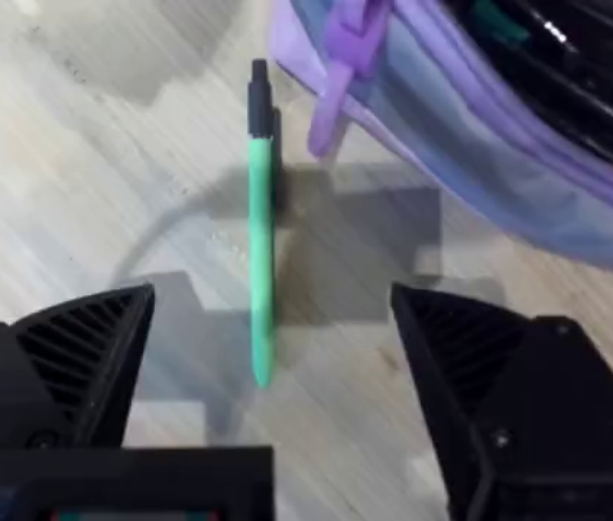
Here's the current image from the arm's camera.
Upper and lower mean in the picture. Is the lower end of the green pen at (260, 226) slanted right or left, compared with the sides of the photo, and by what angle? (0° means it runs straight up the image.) Right by 1°
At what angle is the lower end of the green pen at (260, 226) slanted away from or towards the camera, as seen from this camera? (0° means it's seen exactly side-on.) Away by 6°
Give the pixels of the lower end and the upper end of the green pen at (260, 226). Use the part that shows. (262, 387) and (259, 60)
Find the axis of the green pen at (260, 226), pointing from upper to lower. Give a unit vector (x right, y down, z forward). x=0.00, y=0.99, z=0.16
